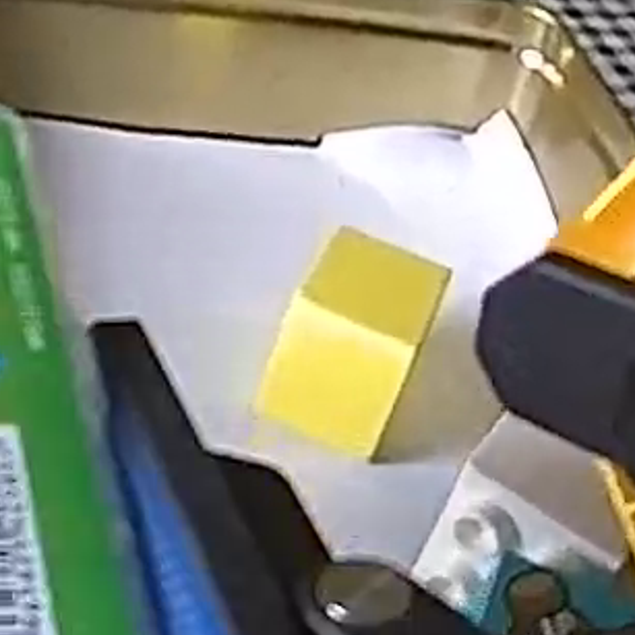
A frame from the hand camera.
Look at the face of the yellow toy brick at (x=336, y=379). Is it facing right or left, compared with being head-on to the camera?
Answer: Left
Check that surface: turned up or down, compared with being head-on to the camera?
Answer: Down
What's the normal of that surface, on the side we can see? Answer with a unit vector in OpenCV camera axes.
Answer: (-0.32, 0.51, -0.80)
